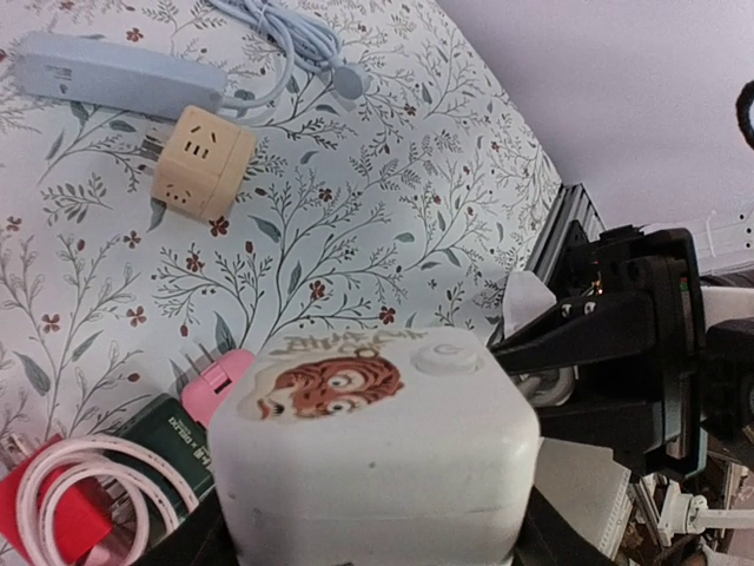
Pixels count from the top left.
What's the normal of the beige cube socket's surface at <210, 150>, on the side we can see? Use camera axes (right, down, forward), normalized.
(0.57, -0.19, -0.80)
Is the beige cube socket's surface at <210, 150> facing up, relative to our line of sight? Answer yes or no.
yes
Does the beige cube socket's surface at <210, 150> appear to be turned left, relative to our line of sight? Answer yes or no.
no
